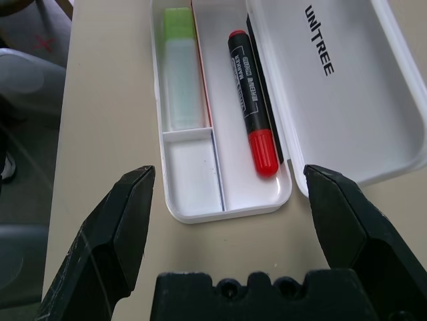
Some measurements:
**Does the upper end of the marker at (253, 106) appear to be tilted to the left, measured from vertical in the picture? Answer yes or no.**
Yes

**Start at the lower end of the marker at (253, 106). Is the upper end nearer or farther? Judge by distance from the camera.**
Farther

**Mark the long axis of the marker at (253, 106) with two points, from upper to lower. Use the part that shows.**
(236, 30) and (268, 177)

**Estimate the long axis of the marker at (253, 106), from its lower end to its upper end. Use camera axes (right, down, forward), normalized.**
x=-0.15, y=-0.95, z=0.27

